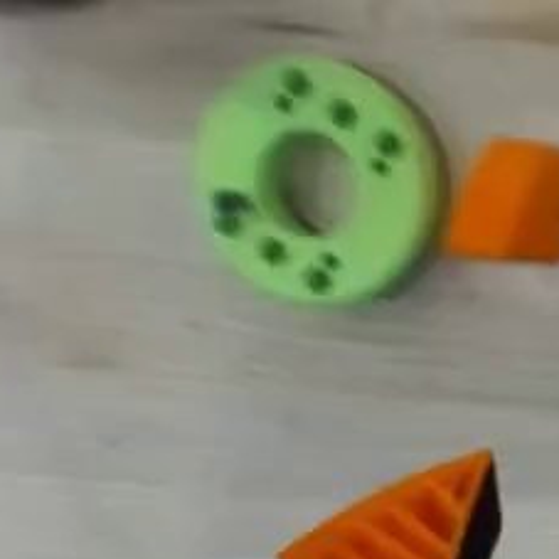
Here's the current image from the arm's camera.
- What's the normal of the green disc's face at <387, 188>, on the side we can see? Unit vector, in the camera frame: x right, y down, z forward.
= (-0.47, 0.04, -0.88)
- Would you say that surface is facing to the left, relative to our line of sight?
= Yes
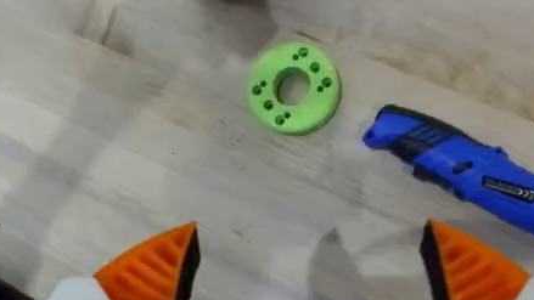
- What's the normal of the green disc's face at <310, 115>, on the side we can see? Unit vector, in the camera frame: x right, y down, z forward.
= (-0.26, -0.16, -0.95)
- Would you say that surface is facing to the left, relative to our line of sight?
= Yes
